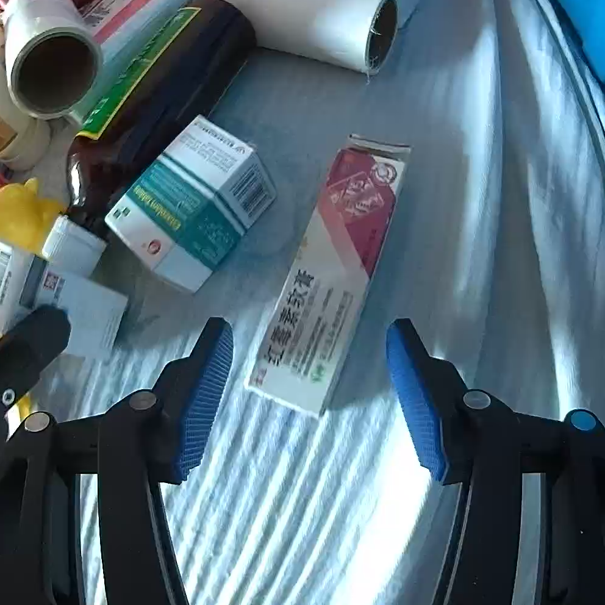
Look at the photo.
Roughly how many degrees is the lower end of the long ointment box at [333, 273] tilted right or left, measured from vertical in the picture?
20° left

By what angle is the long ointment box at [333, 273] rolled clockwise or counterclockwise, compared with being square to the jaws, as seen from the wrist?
23° clockwise

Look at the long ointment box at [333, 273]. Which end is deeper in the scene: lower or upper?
the upper end

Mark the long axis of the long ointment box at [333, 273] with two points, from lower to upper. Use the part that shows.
[284, 406] and [379, 137]

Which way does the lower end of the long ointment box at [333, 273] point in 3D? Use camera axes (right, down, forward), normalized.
(-0.34, 0.93, -0.12)

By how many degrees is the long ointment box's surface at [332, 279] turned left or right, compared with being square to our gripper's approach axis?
12° left

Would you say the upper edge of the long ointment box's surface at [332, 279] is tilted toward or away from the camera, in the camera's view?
away from the camera

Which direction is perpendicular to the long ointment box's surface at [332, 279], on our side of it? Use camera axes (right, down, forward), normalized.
(-0.18, -0.20, -0.96)

